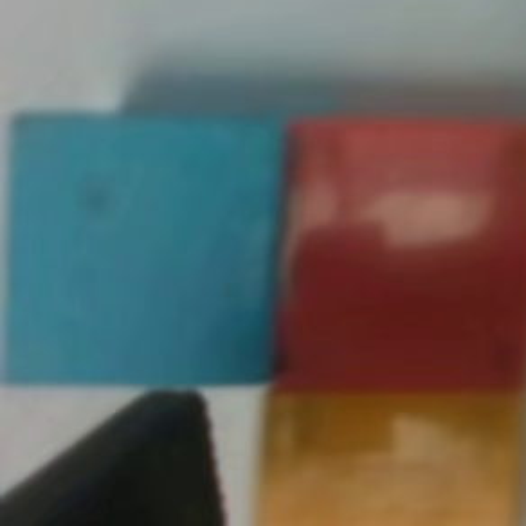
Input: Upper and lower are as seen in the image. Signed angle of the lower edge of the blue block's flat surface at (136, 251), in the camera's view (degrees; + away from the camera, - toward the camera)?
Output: 5
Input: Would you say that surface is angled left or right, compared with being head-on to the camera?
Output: left
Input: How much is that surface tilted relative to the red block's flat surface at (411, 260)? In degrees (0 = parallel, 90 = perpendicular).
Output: 2 degrees
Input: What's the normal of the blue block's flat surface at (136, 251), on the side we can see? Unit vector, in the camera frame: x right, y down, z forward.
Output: [-0.16, 0.10, -0.98]
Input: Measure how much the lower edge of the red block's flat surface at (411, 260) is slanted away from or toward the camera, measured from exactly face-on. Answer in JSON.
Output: {"direction": "away", "degrees": 7}
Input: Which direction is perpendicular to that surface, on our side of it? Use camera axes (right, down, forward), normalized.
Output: [-0.19, 0.12, -0.98]
